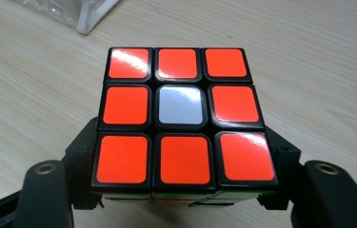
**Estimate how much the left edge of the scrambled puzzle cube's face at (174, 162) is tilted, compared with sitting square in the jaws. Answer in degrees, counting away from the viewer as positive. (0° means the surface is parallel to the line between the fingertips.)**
1

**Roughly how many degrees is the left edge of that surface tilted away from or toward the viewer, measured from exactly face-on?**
toward the viewer by 5°

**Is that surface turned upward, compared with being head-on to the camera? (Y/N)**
Y

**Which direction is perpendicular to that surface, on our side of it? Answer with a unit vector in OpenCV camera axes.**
(0.09, -0.50, -0.86)

